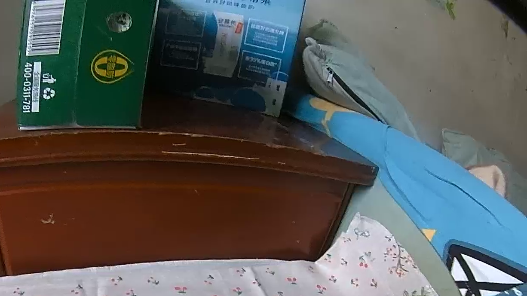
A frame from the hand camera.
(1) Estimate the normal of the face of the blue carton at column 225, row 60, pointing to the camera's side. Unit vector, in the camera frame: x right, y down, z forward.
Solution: [0.01, 0.24, -0.97]
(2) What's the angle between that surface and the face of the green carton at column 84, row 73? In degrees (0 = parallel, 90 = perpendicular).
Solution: 21°.
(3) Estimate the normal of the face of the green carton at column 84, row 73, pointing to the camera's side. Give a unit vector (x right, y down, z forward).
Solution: [0.36, 0.30, -0.88]
